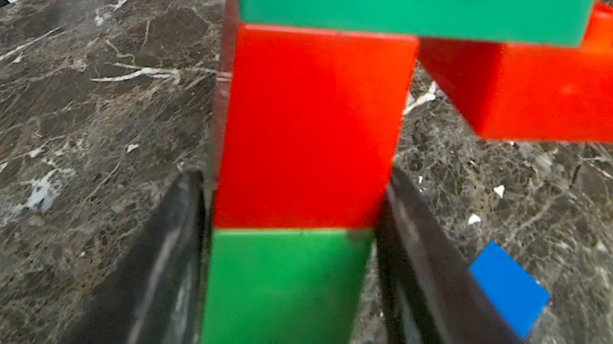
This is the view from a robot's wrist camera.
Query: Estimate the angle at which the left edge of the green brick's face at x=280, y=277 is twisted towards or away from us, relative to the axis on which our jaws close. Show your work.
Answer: Normal (right, down, forward): (0.15, 0.64, -0.75)
Line between the fingertips: (1.00, -0.02, 0.05)
Result: towards by 6 degrees
